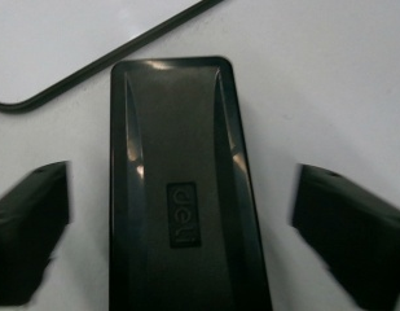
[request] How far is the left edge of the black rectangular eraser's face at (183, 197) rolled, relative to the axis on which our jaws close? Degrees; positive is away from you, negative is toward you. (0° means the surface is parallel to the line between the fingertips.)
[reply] 2
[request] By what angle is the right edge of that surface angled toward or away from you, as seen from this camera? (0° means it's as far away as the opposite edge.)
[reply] 5° away
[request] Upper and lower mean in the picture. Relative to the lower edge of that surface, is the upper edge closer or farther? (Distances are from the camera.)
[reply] farther
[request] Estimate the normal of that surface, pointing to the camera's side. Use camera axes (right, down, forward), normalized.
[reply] (0.13, -0.34, -0.93)
